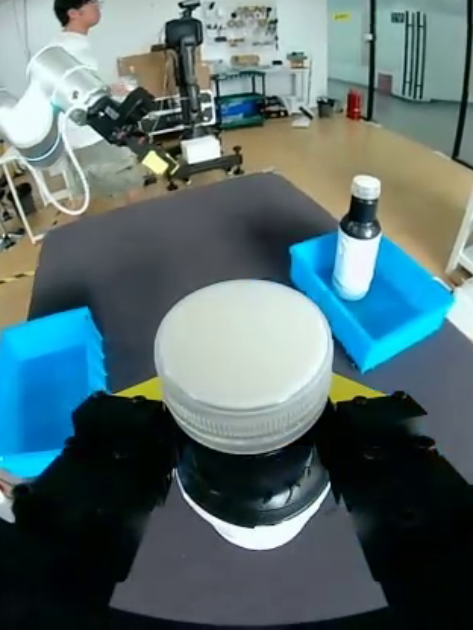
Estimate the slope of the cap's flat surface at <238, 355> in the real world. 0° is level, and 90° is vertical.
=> 6 degrees
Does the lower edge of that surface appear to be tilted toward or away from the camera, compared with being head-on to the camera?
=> Toward the camera
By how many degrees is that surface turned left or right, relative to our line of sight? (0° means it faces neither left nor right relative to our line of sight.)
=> 4 degrees left
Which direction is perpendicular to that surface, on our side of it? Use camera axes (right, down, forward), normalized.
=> x=-0.06, y=-0.58, z=-0.82
